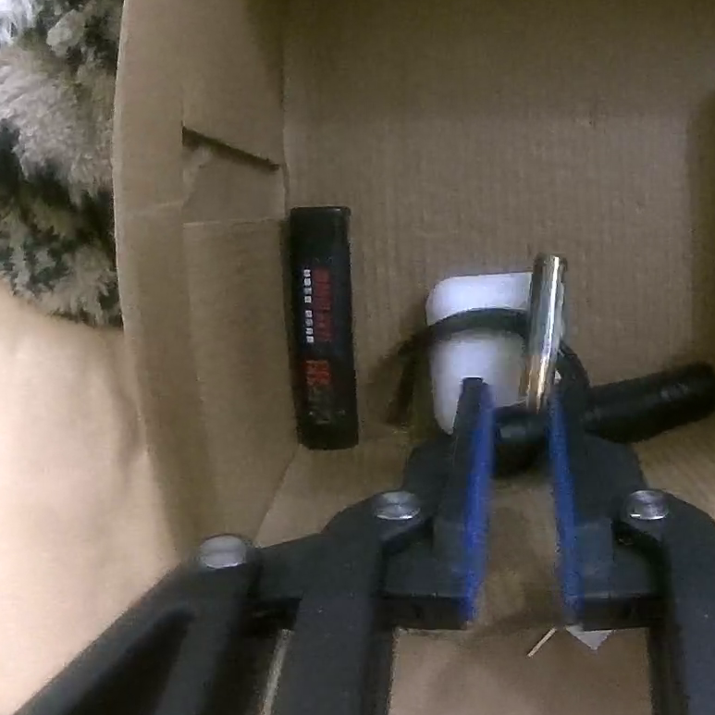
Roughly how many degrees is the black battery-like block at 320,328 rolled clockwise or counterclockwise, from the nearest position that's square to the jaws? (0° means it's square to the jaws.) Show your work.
Ends: upper 318,206; lower 329,449
Axis, lower to upper (right, down, forward): x=-0.03, y=-0.98, z=-0.22
Fingers: x=0.25, y=-0.44, z=0.86
Result: 0°
